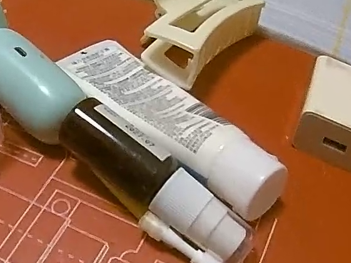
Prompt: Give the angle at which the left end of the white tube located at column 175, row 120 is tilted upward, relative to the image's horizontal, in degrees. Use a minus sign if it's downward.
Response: 38

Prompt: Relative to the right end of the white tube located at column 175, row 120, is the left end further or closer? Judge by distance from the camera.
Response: Further.

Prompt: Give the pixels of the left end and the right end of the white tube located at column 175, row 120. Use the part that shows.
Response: column 71, row 44 and column 275, row 202

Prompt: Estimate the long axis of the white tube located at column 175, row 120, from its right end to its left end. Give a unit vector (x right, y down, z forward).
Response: [-0.60, -0.48, 0.64]

